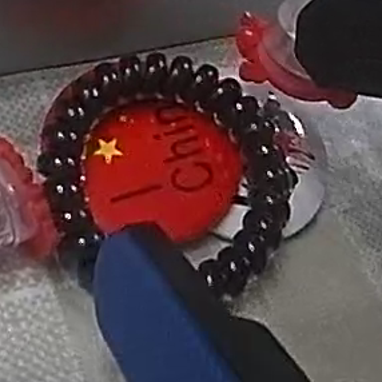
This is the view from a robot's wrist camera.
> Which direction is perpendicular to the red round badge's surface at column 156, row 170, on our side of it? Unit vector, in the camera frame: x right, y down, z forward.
(0.28, -0.38, -0.88)
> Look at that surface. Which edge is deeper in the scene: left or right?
The right edge.
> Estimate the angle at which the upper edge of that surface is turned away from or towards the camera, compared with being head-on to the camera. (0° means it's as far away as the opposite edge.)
25 degrees away from the camera.
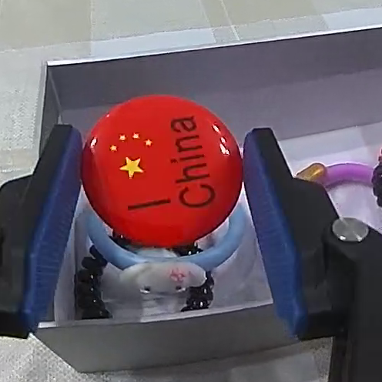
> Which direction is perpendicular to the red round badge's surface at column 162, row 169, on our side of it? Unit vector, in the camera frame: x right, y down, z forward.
(0.03, -0.30, -0.95)
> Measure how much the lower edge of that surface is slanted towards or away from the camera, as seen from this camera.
20 degrees towards the camera.
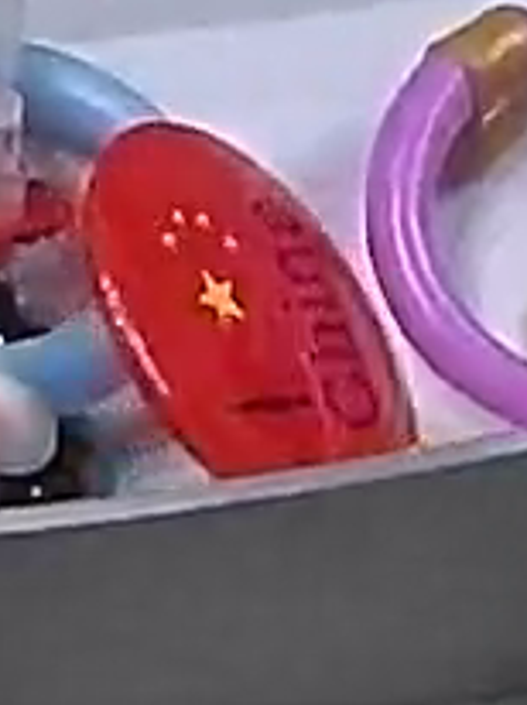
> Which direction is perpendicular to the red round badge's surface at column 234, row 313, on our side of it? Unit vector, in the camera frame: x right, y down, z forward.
(0.21, -0.49, -0.84)
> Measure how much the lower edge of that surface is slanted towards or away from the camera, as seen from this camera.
31 degrees towards the camera.
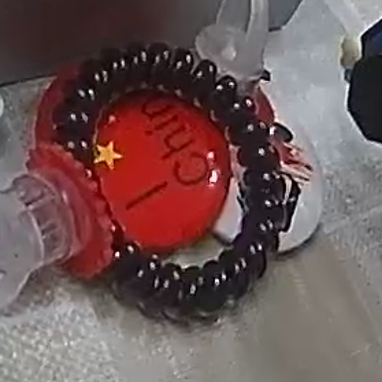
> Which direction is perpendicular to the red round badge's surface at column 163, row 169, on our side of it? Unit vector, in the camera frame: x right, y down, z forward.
(0.42, -0.40, -0.82)
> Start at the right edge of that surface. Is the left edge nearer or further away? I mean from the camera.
Nearer.
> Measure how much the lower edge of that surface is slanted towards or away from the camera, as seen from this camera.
27 degrees towards the camera.
